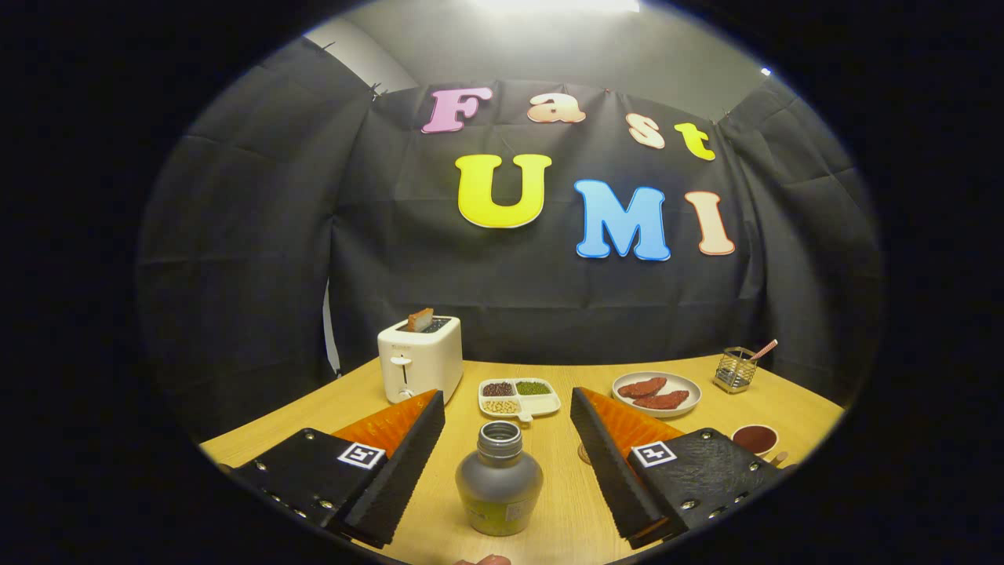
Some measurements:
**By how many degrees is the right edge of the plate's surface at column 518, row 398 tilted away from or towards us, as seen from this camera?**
away by 6°

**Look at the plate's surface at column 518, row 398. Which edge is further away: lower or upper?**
upper

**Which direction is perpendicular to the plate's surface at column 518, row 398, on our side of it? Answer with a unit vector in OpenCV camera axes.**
x=0.04, y=-0.99, z=-0.11

